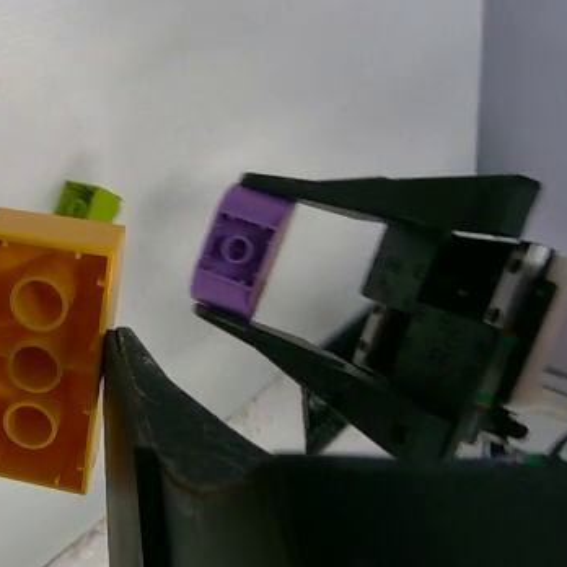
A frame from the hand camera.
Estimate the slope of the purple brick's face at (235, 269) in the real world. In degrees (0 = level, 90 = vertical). 74°
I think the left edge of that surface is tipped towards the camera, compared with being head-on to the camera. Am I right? nope
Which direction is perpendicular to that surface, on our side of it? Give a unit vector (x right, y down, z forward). [-0.26, -0.08, -0.96]
